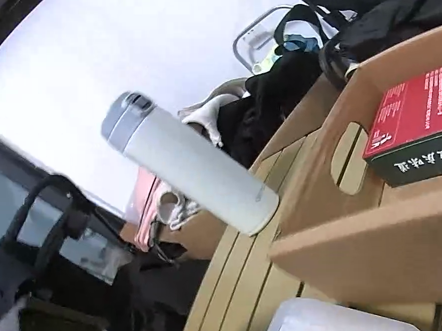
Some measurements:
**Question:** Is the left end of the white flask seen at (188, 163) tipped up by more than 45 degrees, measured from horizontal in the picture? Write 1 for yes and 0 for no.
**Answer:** 0

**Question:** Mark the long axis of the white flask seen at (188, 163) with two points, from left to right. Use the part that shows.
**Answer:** (108, 107) and (269, 222)

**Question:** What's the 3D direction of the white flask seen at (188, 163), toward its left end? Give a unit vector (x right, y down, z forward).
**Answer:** x=-0.78, y=-0.61, z=-0.18

